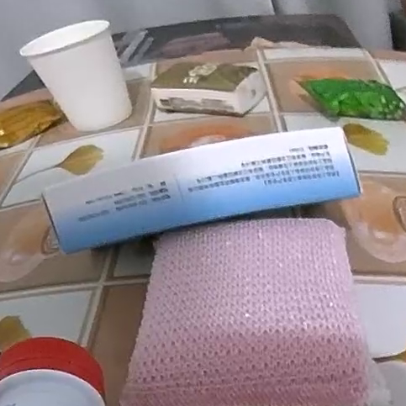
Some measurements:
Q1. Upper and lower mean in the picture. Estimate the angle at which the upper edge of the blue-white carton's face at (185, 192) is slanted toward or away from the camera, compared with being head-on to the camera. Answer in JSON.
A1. {"direction": "away", "degrees": 6}

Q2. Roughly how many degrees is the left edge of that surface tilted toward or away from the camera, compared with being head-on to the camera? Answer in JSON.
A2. {"direction": "none", "degrees": 0}

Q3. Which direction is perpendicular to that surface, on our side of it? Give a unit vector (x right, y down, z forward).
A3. [0.03, -0.08, -1.00]

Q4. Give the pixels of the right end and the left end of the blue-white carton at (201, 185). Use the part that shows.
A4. (354, 162) and (50, 226)

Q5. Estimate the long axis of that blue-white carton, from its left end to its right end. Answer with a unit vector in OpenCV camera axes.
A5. [0.97, -0.25, 0.06]

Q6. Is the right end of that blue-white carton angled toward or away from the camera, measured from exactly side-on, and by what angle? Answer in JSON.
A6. {"direction": "away", "degrees": 4}

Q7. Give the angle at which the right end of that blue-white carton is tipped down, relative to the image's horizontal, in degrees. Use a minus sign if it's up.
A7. -12

